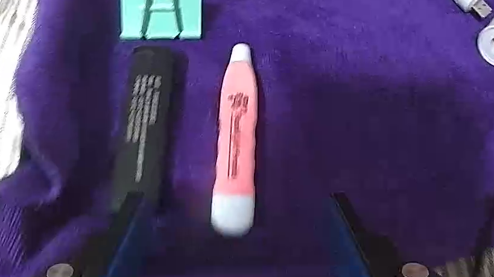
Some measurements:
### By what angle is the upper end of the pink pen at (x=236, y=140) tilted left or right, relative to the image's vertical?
Right by 2°.

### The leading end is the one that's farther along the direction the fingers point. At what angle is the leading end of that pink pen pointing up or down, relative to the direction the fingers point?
Up by 43°.

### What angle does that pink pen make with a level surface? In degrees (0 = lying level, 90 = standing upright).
1°.

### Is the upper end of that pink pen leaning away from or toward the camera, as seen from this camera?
Away.

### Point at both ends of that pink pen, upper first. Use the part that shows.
(x=240, y=43) and (x=232, y=236)

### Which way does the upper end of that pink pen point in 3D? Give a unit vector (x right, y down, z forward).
(0.02, -0.90, 0.44)

